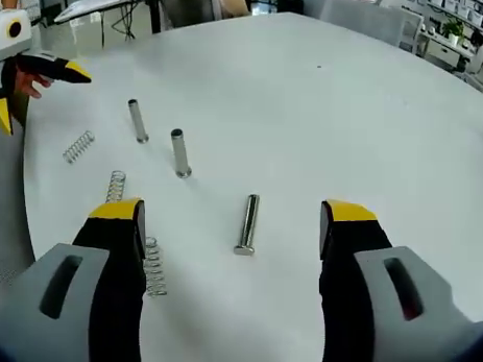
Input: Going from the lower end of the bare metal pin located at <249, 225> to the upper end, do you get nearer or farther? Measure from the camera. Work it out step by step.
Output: Ends: upper <254, 194>; lower <243, 255>
Axis, lower to upper (right, down, forward): [0.15, -0.75, 0.64]
Result: farther
